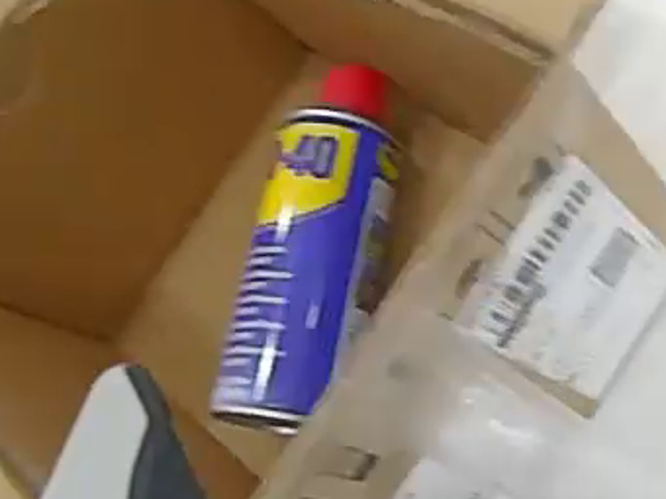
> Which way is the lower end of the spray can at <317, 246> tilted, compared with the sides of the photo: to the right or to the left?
left
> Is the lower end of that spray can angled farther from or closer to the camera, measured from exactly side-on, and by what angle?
17° closer
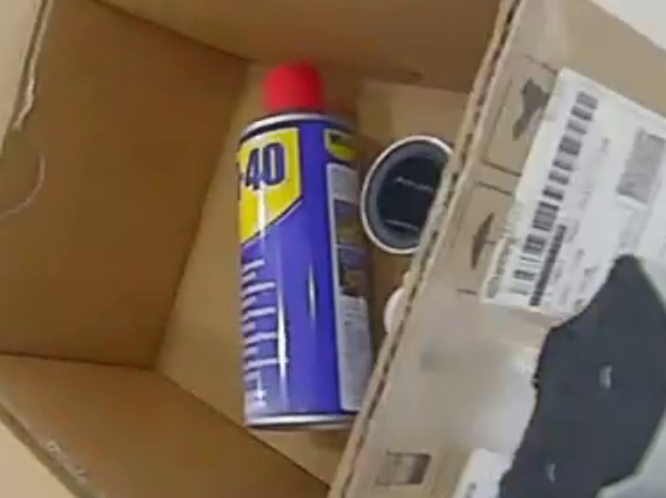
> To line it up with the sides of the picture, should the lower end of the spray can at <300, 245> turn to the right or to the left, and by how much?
turn it 6° left
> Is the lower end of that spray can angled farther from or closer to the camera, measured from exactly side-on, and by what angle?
15° closer
